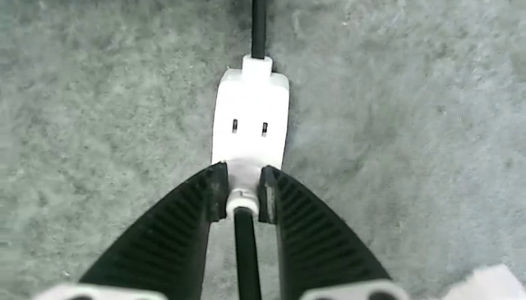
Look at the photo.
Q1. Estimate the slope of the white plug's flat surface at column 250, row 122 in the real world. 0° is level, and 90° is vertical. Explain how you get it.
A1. Normal (right, down, forward): (0.03, 0.15, -0.99)
Up: (0.04, 0.53, -0.85)
Result: 23 degrees

